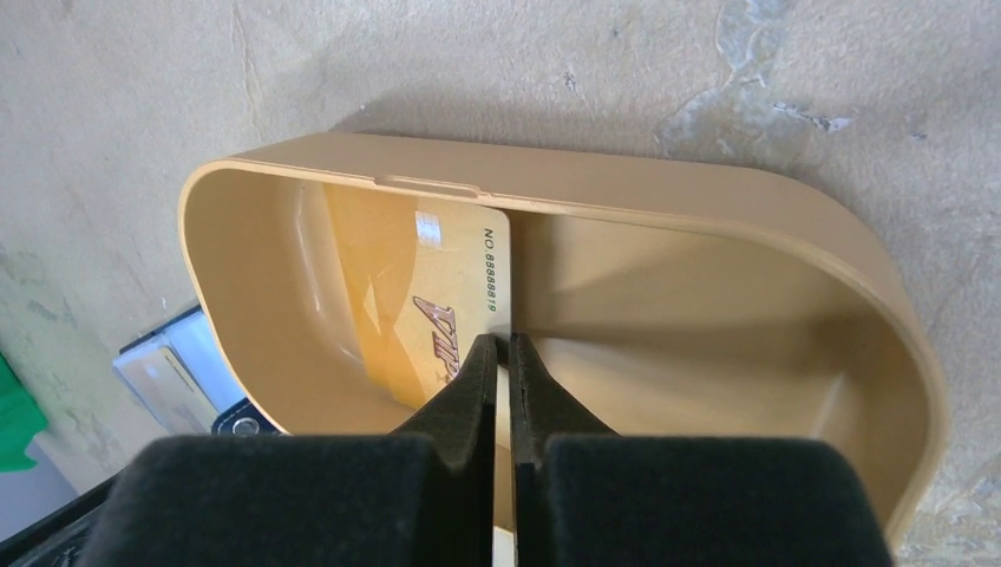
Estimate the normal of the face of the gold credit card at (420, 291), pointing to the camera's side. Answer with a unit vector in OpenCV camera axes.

(-0.52, 0.44, -0.73)

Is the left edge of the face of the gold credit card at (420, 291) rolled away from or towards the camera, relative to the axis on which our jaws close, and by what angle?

away from the camera by 30 deg

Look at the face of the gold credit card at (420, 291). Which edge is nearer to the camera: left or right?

the right edge

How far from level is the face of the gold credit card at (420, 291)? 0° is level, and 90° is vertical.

4 deg

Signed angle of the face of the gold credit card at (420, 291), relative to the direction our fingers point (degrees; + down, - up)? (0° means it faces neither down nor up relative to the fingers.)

-20

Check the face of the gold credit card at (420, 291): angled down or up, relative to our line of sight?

down

